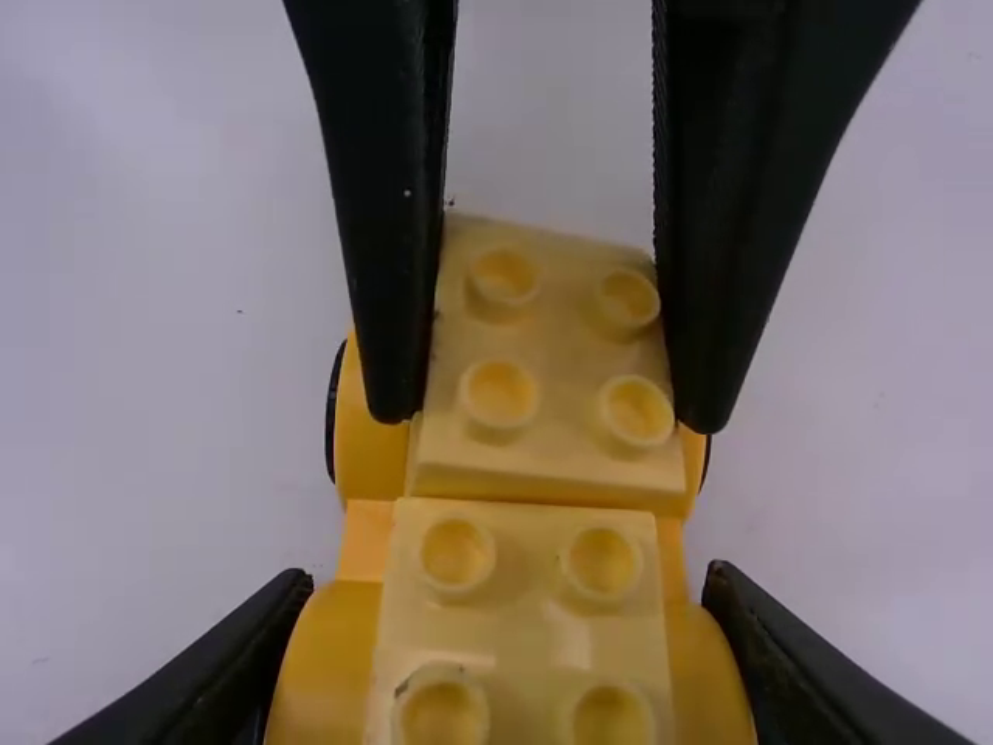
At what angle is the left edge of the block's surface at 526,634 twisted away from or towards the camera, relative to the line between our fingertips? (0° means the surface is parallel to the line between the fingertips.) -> 4° towards
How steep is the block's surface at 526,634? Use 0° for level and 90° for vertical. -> 2°
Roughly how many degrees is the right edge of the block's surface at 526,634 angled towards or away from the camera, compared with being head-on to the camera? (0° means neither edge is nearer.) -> 6° away
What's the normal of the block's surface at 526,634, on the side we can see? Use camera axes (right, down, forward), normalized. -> x=0.06, y=-0.48, z=-0.87
